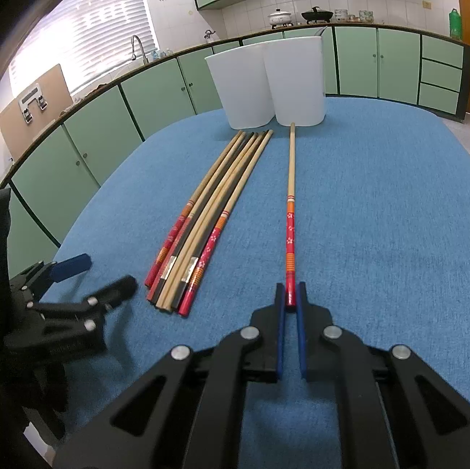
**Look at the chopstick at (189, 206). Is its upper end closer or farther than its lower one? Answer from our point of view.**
Farther

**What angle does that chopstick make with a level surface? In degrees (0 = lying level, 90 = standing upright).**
0°

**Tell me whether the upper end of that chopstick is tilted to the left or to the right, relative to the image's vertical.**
Right

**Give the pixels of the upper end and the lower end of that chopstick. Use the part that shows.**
(241, 131) and (147, 286)

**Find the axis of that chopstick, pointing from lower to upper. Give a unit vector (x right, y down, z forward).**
x=0.31, y=-0.78, z=0.55

